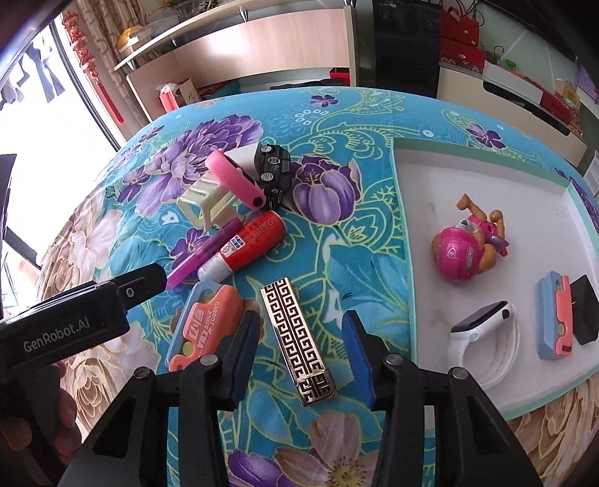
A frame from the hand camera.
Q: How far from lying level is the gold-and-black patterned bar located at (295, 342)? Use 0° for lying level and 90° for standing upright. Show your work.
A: Ends: upper (271, 282); lower (321, 401)
Axis, lower to upper (right, down, forward): (-0.38, -0.72, 0.58)
Up: (-0.15, -0.53, -0.84)
Result: 2 degrees
